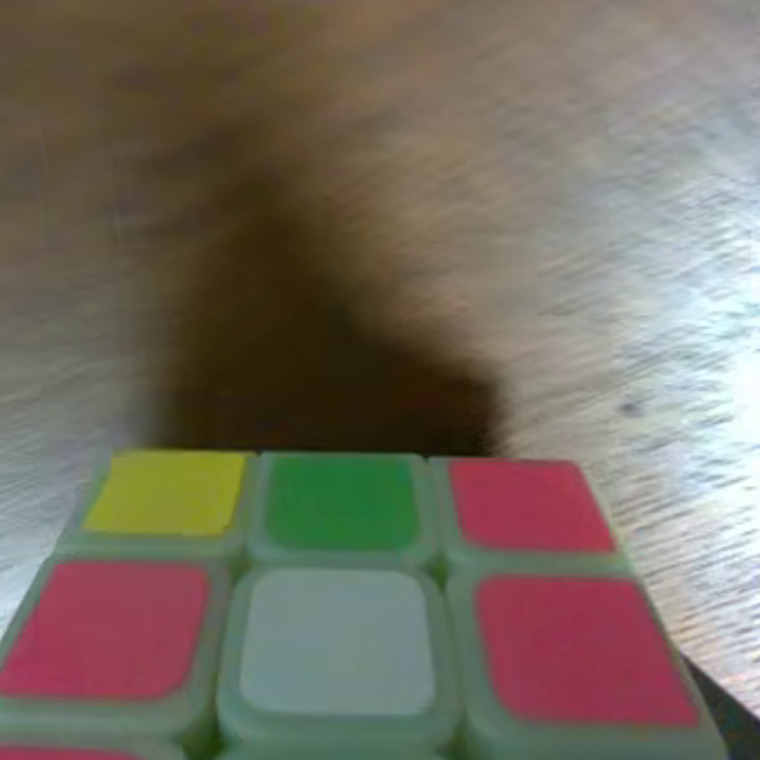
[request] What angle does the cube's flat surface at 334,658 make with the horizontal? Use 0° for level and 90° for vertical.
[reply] 83 degrees
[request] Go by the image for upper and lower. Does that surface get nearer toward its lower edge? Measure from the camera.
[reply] yes
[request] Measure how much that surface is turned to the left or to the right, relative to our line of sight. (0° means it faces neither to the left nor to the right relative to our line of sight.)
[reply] to the right by 1 degree
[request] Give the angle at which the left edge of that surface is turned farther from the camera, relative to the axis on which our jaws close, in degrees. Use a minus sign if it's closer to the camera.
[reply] 0
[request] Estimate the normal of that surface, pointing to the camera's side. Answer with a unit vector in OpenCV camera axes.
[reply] (0.05, -0.80, -0.60)
